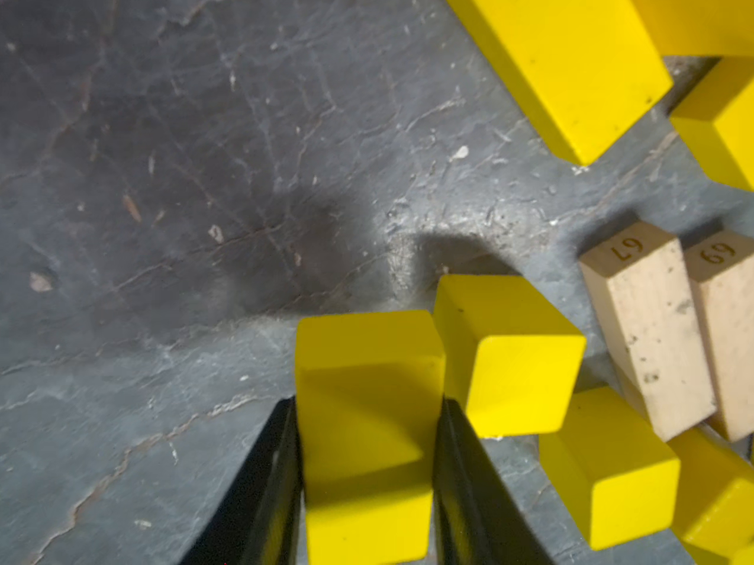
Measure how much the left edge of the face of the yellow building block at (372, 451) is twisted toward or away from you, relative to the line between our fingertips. 8 deg toward me
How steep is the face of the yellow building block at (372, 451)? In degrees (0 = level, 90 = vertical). 2 deg
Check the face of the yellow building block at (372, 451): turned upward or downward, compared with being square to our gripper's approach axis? Upward
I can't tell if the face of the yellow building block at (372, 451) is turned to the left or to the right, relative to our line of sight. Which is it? To the right
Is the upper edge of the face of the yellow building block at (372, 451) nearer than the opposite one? Yes
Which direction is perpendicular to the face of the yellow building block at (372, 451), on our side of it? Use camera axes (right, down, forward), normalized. [0.17, 0.47, -0.87]
